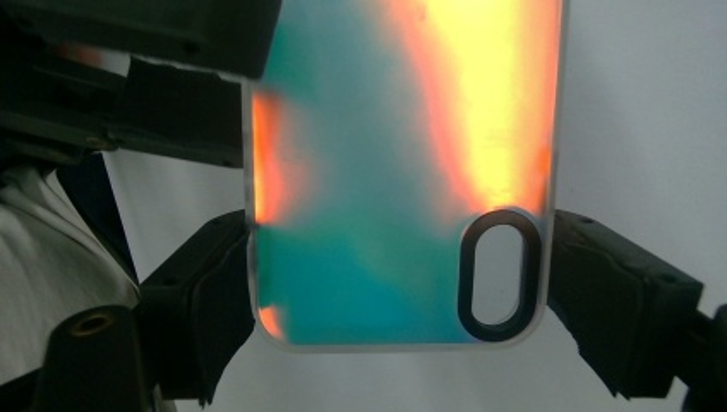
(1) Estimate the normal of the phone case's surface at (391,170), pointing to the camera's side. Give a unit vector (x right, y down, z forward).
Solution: x=0.02, y=0.13, z=-0.99
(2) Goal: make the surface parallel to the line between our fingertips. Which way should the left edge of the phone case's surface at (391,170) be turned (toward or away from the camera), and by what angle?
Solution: turn it away from the camera by 1 degree
